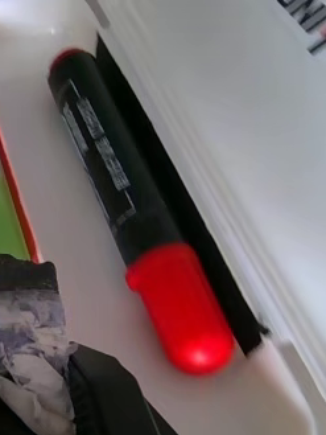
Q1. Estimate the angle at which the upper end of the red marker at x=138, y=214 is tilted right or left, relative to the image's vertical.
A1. 25 degrees left

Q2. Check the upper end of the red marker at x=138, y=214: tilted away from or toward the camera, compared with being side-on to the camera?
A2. Away

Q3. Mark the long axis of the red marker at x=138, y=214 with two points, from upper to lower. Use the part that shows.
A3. x=61, y=53 and x=212, y=372

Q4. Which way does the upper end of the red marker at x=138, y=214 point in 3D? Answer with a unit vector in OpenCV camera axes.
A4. x=-0.38, y=-0.75, z=0.54

